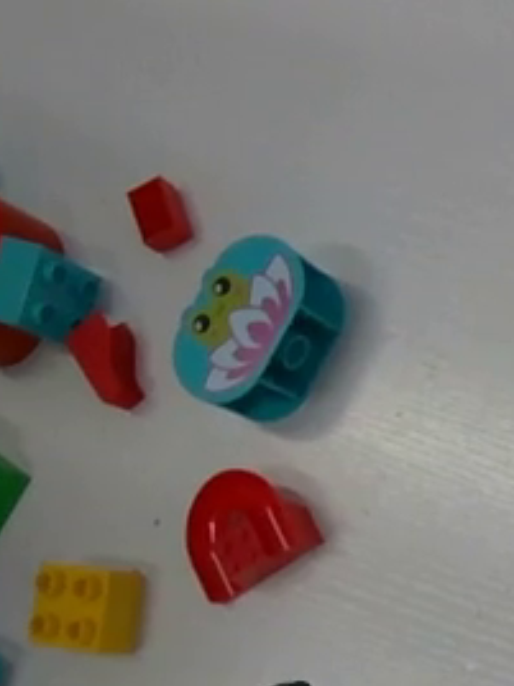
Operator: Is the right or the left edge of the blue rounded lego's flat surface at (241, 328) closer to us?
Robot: Right
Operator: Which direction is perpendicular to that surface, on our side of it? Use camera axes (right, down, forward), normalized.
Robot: x=-0.52, y=-0.28, z=-0.80
